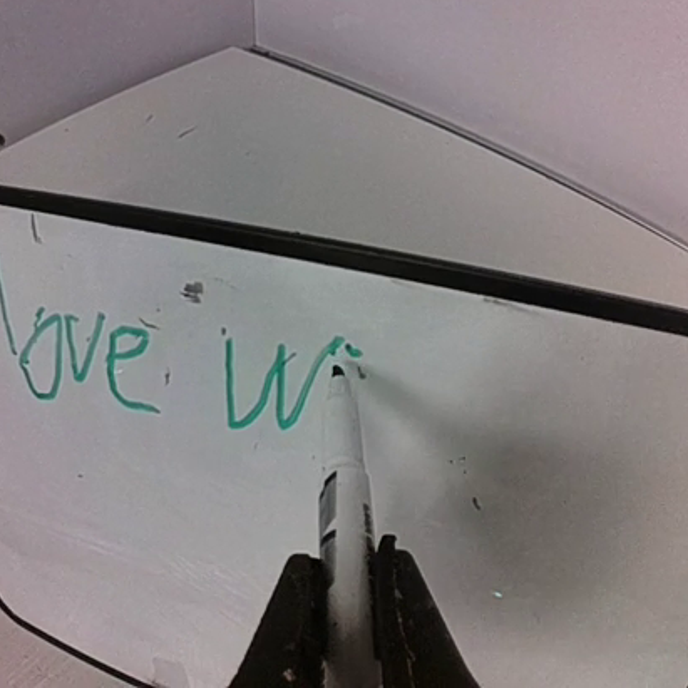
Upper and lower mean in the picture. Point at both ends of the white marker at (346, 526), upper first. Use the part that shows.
(341, 365) and (352, 687)
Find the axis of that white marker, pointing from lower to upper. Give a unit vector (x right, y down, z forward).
(-0.02, -0.51, 0.86)
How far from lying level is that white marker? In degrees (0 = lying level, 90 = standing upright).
20°.
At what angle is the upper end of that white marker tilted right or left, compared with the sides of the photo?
Left by 2°.
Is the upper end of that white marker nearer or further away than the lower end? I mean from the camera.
Further away.
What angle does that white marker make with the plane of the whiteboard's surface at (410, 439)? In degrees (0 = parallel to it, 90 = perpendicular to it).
71°.
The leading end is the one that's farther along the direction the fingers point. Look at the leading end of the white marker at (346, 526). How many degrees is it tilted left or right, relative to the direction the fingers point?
Left by 1°.
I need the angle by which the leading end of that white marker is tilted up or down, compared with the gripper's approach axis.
Down by 2°.
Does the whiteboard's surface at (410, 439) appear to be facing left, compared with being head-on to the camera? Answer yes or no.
Yes.
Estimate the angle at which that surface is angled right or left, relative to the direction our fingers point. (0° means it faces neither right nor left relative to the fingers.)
Left by 14°.
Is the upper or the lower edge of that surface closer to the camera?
Upper.
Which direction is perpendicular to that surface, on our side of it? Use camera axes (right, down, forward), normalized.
(-0.23, 0.30, -0.93)
